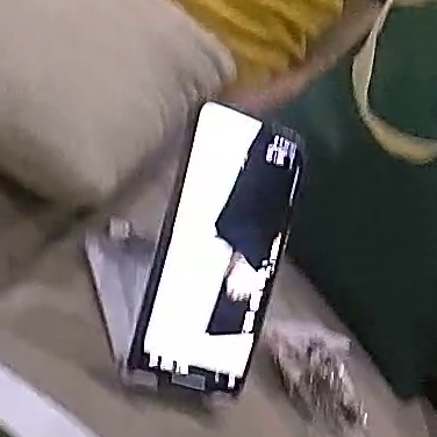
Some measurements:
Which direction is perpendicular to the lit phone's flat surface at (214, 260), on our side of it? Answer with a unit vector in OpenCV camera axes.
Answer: [0.46, 0.13, -0.88]
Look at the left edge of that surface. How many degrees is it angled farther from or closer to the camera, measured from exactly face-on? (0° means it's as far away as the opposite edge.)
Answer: closer to the camera by 27 deg
